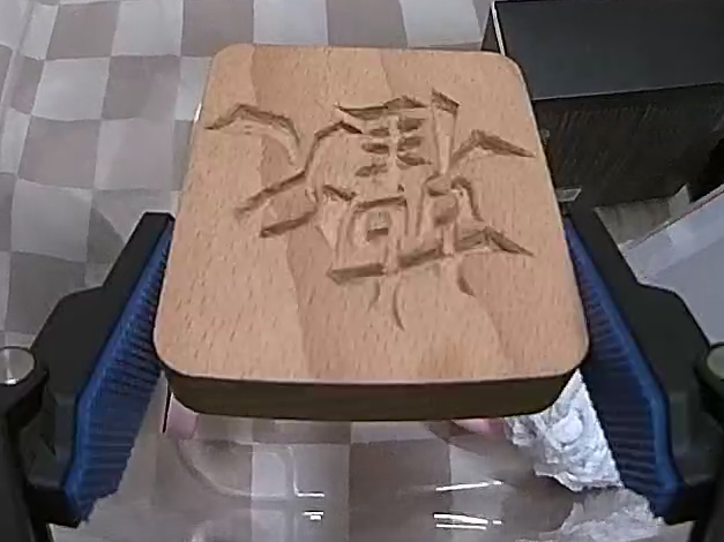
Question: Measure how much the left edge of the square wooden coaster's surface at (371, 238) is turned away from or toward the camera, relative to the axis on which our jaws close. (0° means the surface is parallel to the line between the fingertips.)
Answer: Toward by 1°

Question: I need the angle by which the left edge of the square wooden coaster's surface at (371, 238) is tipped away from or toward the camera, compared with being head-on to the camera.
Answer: Toward by 3°

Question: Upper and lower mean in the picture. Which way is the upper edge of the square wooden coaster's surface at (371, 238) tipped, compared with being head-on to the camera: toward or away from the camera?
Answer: Away

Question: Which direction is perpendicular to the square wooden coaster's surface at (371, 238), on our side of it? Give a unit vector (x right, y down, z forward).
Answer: (0.03, -0.55, -0.83)

